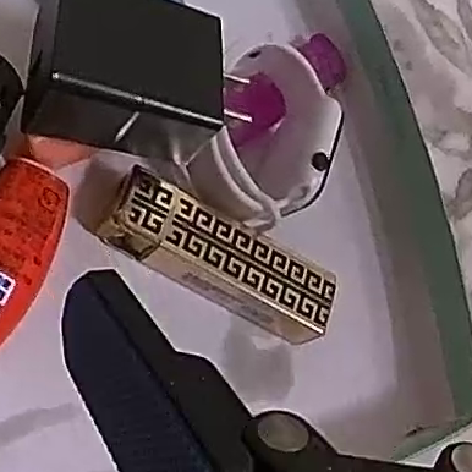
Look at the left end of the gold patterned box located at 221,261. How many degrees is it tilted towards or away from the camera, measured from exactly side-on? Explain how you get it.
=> Ends: left 111,199; right 329,323
Axis, right to left (right, down, forward): (-0.83, -0.46, -0.32)
Result: Towards the camera by 19°.
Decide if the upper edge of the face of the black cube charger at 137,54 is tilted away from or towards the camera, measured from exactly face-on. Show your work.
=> Normal (right, down, forward): (0.57, -0.28, -0.77)
Result: Away from the camera.
